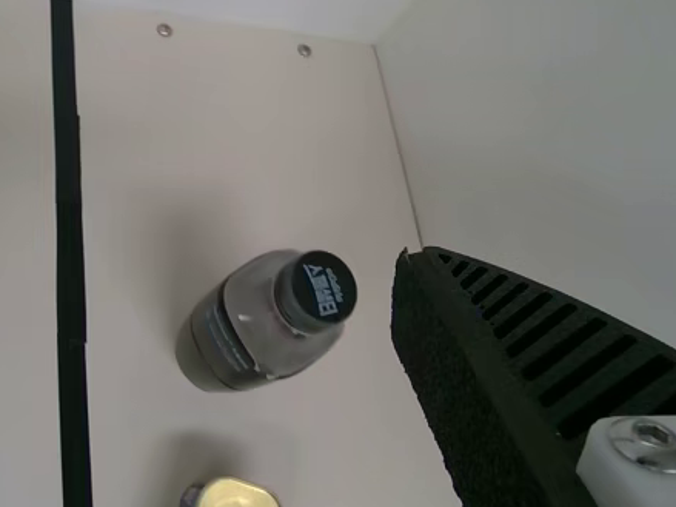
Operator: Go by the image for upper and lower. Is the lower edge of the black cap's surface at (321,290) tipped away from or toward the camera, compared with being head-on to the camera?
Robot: Toward the camera.
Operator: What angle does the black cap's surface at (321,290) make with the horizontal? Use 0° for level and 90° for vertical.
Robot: 1°.
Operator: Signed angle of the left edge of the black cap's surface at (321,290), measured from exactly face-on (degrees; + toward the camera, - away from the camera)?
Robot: 29
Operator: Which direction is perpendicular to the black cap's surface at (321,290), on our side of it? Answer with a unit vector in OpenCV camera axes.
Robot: (0.49, -0.33, -0.81)
